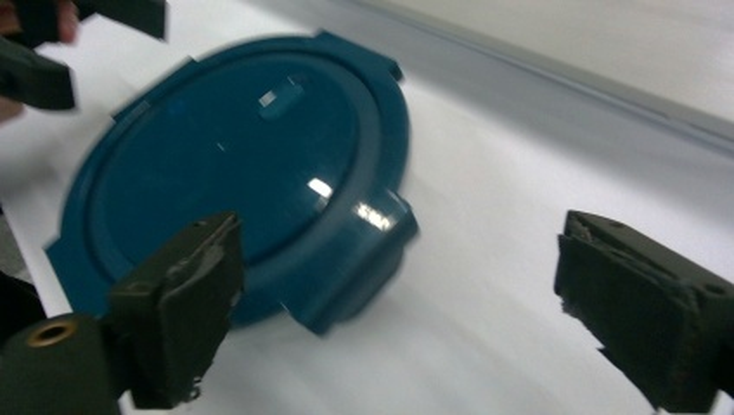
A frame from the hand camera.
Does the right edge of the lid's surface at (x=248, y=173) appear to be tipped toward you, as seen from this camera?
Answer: yes
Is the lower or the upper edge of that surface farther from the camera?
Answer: upper
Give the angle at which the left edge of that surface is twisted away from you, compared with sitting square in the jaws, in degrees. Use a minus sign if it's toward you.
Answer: 14
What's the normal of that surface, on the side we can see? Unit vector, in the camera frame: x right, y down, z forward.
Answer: [-0.23, -0.46, -0.86]
